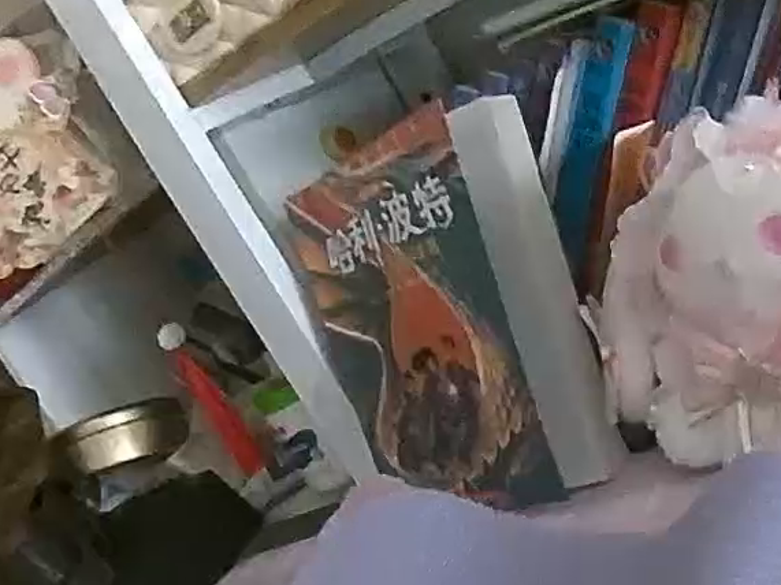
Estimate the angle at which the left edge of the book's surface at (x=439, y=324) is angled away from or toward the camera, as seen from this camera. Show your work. Normal (right, down, forward): (-0.77, 0.23, -0.59)
Result: 50 degrees away from the camera
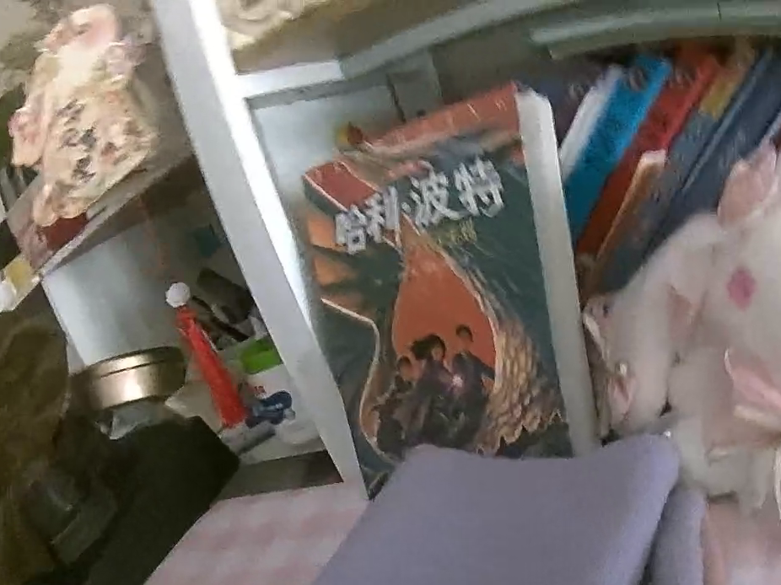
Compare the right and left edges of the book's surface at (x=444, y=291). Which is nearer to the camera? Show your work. Normal (right, down, forward): (-0.69, 0.13, -0.71)
Result: The right edge
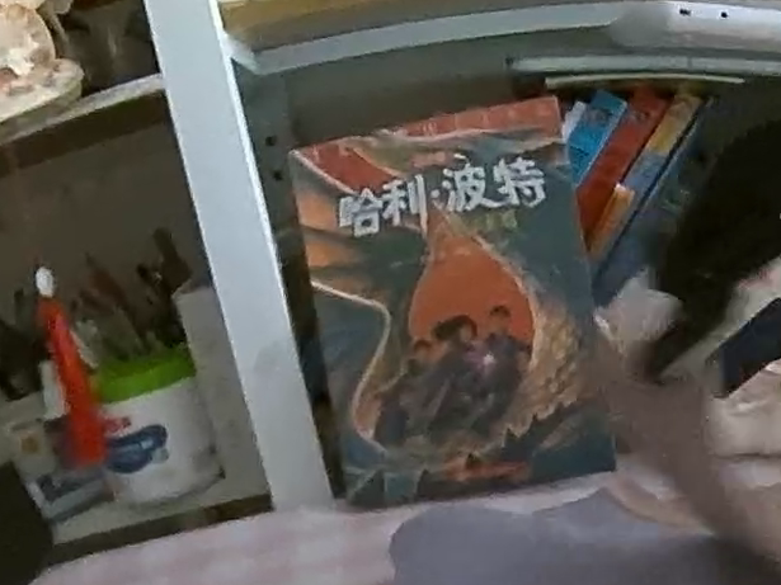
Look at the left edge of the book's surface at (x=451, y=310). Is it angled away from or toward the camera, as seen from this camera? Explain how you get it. Normal (right, down, forward): (-0.26, -0.09, -0.96)
Result: Away from the camera
